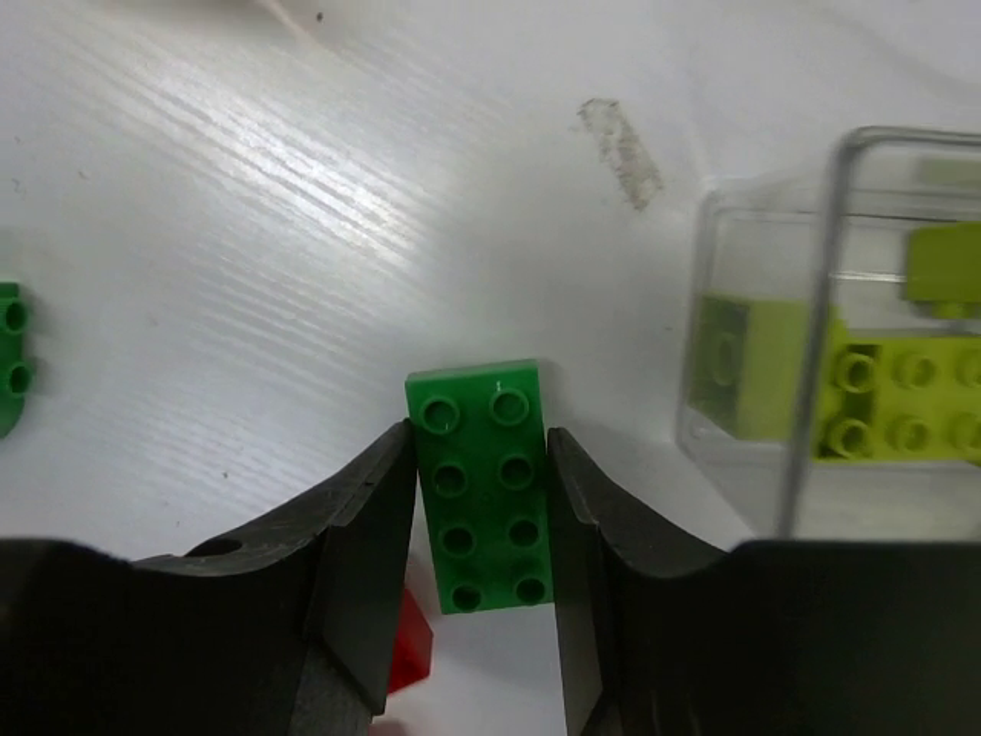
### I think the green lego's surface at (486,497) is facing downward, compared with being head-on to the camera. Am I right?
Yes

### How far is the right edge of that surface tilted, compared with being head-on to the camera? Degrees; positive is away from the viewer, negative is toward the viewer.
-1

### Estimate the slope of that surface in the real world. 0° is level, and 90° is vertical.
3 deg

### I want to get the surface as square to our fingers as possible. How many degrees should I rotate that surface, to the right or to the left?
Turn it left by 2 deg

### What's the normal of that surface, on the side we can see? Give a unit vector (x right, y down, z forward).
(-0.01, 0.16, -0.99)

